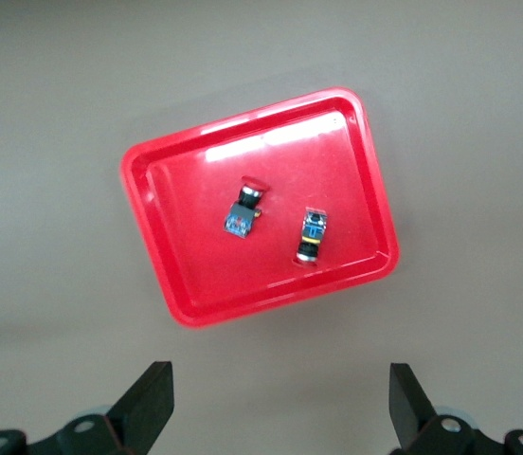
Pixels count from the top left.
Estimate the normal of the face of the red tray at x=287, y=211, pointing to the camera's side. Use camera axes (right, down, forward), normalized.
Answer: x=-0.10, y=0.15, z=-0.98
